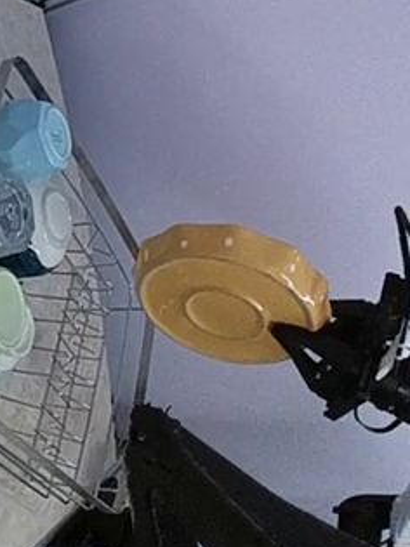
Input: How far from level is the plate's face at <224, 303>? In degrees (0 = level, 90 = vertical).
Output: 73 degrees
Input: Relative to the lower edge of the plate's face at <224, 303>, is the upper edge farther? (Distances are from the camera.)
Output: No
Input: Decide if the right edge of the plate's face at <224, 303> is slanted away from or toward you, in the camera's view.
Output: Toward me
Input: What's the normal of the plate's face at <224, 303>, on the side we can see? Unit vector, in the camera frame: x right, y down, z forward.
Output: [-0.33, 0.76, -0.56]
